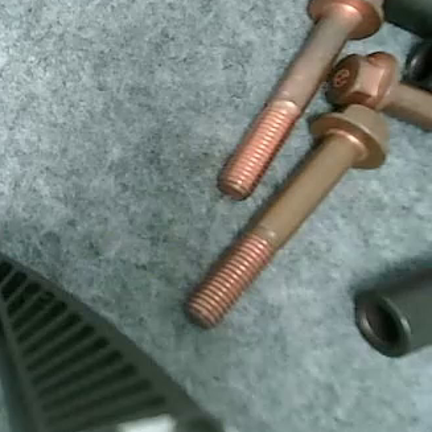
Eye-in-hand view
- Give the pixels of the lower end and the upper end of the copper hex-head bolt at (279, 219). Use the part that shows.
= (194, 321) and (372, 109)
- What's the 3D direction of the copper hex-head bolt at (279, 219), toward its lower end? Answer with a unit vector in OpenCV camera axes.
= [-0.60, 0.72, -0.35]
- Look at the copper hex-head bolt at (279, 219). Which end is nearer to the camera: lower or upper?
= the lower end
